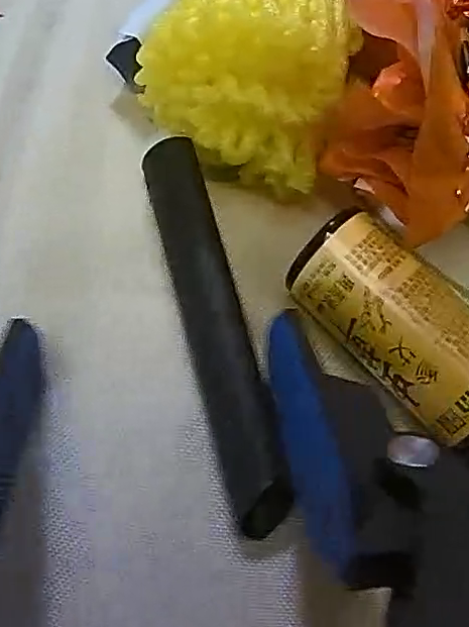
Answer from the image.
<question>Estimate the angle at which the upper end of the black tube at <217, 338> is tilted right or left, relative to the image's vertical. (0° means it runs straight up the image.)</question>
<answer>15° left</answer>
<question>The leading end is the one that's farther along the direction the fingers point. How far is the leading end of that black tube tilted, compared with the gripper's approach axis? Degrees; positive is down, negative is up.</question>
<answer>-35</answer>
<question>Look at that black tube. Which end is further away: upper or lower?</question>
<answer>Upper</answer>
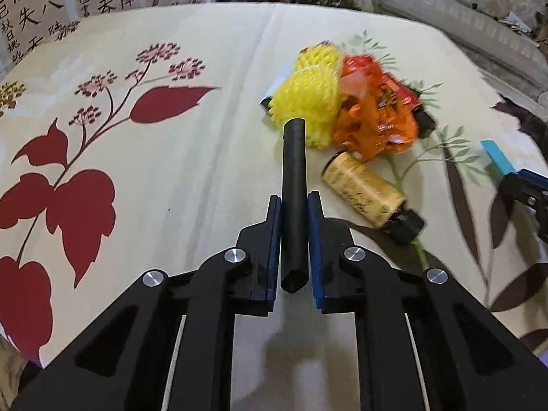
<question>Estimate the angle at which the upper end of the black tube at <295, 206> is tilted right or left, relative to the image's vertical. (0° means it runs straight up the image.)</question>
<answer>0°</answer>
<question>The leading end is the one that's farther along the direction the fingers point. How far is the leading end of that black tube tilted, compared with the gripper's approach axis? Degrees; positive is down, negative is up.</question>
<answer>-30</answer>
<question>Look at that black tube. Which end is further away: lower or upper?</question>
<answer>Upper</answer>
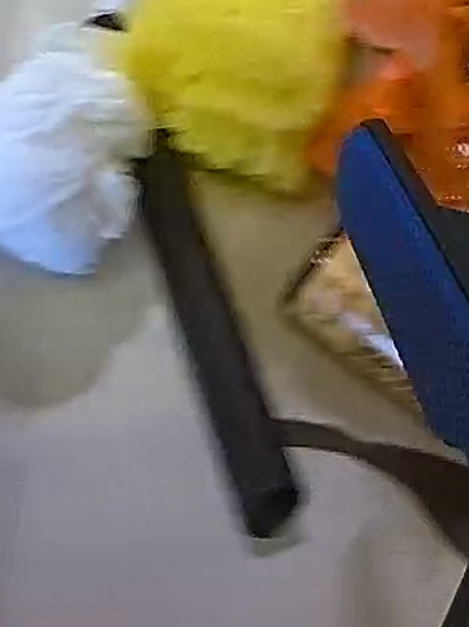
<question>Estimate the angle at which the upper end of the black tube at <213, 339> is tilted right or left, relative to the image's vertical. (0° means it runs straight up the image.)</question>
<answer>19° left</answer>
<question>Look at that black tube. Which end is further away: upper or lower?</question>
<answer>Upper</answer>
